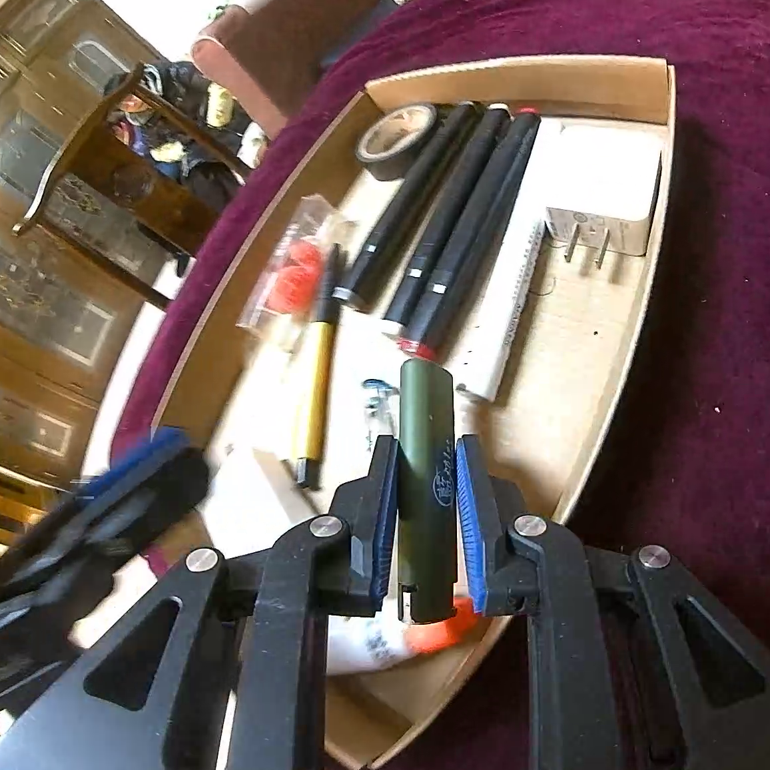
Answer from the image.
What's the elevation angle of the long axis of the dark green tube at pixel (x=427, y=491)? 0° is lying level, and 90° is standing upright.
4 deg
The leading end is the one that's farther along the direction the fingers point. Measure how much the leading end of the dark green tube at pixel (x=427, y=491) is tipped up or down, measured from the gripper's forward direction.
44 deg up
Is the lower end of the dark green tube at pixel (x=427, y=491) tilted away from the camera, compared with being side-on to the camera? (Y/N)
N
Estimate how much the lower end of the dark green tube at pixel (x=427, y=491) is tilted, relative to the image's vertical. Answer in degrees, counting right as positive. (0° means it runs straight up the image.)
1
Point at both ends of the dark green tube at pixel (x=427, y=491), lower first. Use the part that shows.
(x=429, y=623) and (x=426, y=358)
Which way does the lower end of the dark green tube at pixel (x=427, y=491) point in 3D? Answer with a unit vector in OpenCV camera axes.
x=-0.04, y=0.90, z=-0.43
